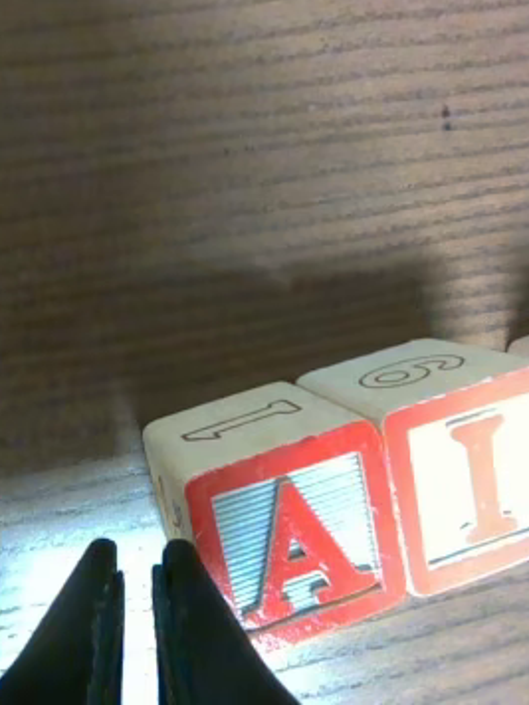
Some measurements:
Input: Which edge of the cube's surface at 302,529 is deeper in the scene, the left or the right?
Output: the right edge
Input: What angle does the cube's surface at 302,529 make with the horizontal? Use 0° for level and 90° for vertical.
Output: 5 deg
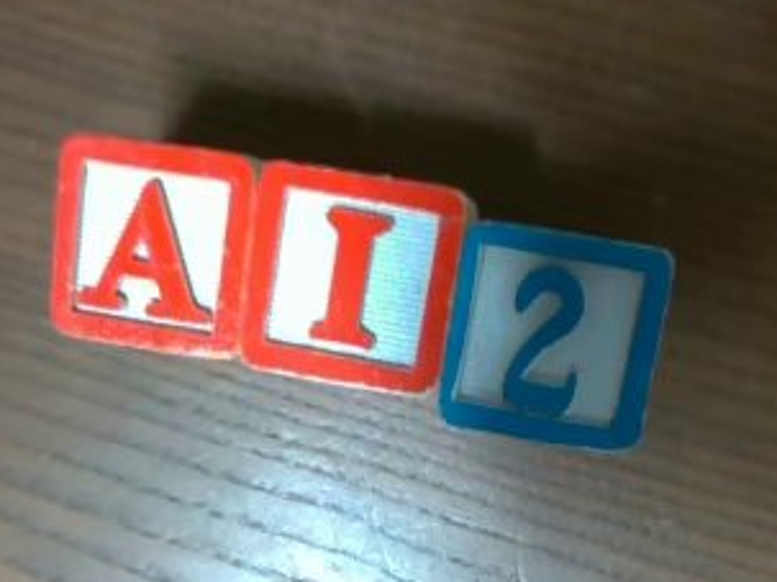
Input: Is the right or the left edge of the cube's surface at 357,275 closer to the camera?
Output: the right edge
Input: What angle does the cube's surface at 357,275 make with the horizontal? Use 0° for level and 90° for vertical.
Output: 2 deg
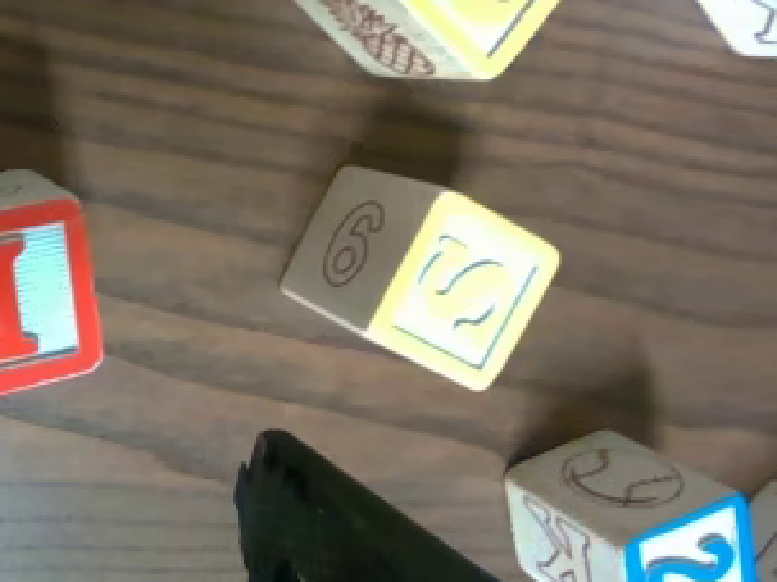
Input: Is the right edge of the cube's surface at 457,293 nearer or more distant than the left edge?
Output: more distant
